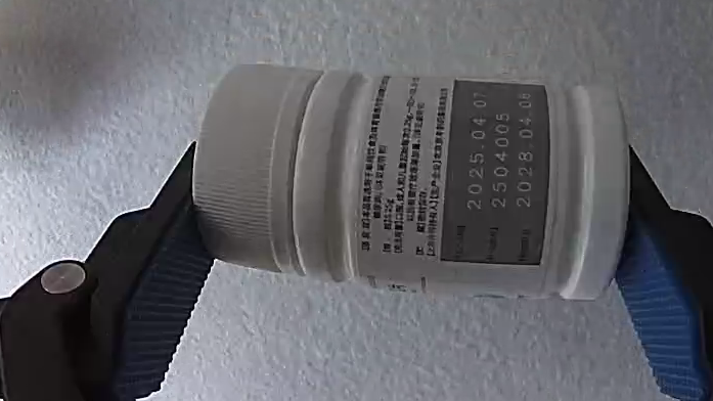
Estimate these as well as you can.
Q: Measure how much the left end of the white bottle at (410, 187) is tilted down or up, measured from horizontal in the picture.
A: Up by 3 degrees.
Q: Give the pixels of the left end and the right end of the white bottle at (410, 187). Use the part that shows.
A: (193, 167) and (628, 191)
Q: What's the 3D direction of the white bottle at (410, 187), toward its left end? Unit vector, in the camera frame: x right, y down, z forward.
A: x=-0.99, y=-0.07, z=0.14
